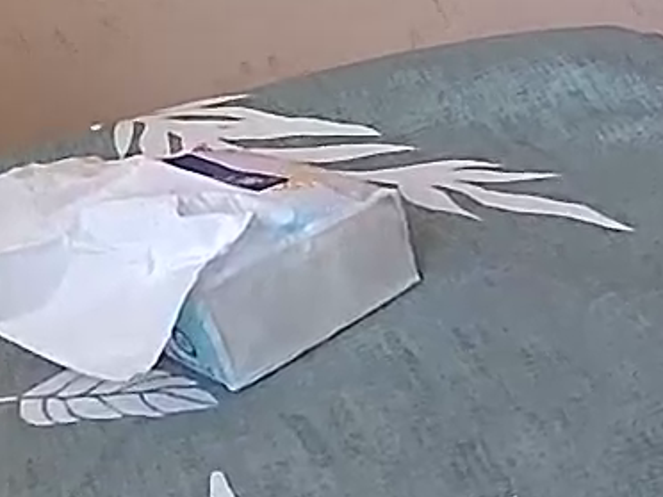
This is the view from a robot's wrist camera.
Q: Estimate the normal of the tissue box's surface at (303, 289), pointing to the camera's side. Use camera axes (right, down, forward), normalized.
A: [0.64, 0.19, -0.75]
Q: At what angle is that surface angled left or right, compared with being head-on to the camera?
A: Right by 39°
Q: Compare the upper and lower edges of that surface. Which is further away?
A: Lower
